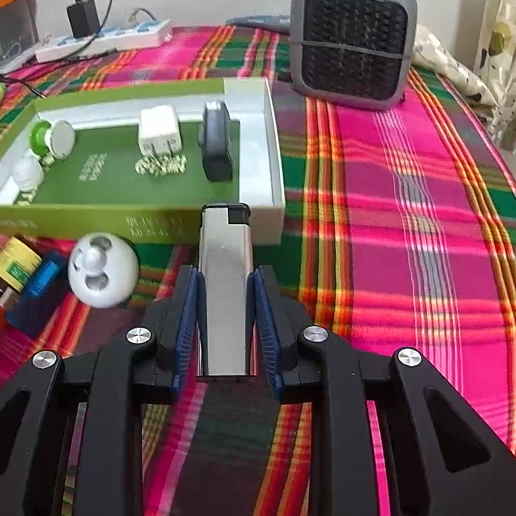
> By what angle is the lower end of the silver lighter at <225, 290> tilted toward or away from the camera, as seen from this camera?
Toward the camera by 23 deg.
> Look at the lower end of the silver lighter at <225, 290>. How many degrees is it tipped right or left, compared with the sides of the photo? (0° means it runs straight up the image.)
Right by 2 deg.
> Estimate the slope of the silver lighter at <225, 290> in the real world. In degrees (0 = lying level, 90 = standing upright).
5 deg.
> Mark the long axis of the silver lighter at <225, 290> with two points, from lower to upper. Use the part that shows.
<229, 377> and <222, 203>
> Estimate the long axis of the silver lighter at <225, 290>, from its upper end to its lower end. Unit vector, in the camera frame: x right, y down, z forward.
(0.09, 0.89, -0.45)
